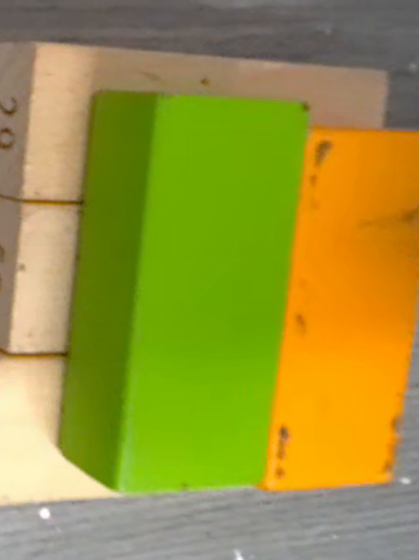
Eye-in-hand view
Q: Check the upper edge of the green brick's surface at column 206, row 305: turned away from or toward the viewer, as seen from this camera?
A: Toward
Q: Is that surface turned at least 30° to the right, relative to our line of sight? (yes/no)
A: Yes
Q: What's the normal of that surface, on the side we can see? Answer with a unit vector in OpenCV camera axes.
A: (0.69, 0.21, -0.70)
